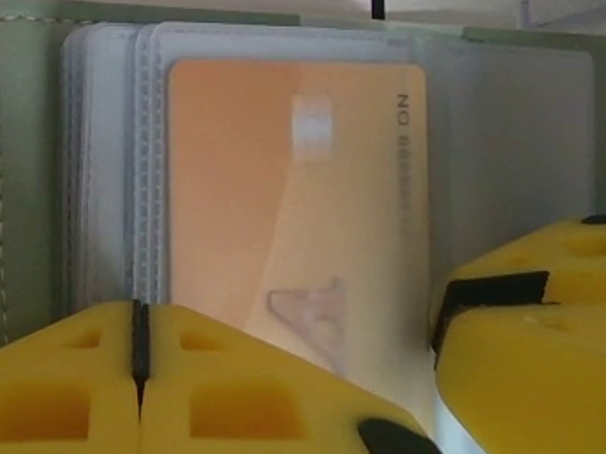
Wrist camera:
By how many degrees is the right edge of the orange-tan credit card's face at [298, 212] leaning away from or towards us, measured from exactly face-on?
away by 43 degrees
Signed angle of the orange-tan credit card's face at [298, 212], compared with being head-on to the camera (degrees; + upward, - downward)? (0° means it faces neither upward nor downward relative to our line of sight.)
-8
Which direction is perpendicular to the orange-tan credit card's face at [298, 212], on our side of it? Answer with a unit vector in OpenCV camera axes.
(0.69, 0.12, -0.72)
